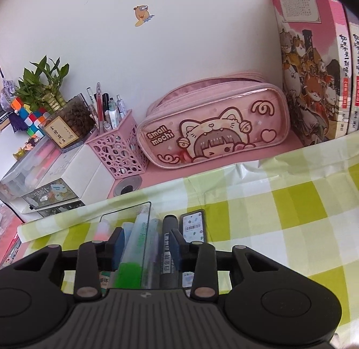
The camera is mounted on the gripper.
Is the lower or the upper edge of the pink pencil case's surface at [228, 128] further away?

the lower edge

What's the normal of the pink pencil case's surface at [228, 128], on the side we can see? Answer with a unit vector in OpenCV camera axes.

(-0.05, 0.59, -0.80)

